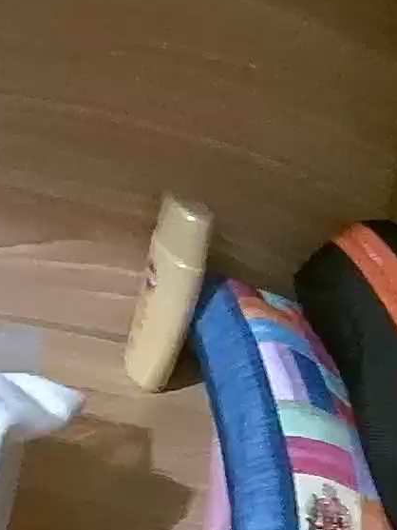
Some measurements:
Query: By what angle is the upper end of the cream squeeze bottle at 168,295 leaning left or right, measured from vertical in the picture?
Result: 15° right
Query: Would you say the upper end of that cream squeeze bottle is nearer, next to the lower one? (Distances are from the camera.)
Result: yes
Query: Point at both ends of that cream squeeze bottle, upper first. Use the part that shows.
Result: 189,201 and 140,388
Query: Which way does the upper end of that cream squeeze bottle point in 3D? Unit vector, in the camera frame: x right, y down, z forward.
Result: [0.30, -0.86, -0.41]
